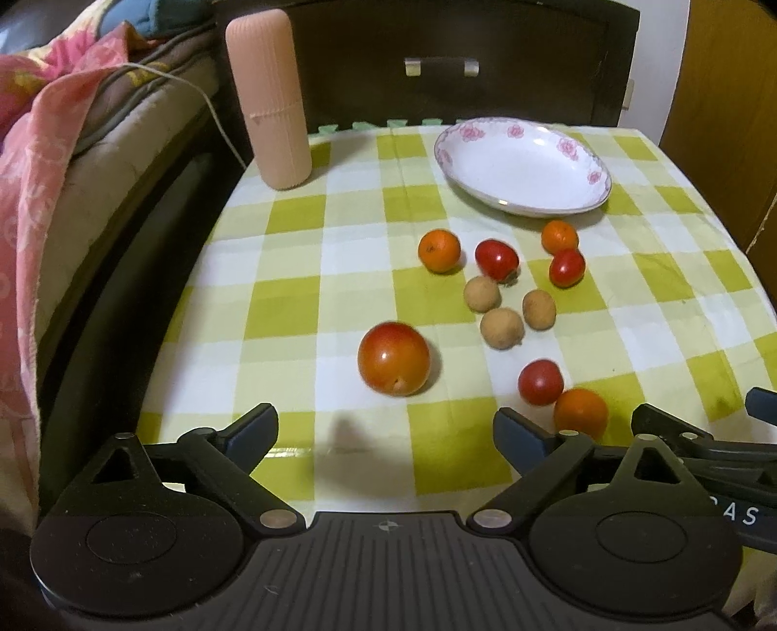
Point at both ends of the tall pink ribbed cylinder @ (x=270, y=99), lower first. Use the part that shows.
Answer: (x=292, y=187) and (x=251, y=14)
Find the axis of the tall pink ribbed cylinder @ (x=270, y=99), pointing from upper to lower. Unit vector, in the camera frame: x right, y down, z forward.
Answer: [0.05, 0.58, 0.81]
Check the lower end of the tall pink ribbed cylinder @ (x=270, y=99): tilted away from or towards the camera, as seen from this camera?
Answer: Away
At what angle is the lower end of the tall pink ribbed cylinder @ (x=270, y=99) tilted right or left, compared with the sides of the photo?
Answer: 13 degrees right
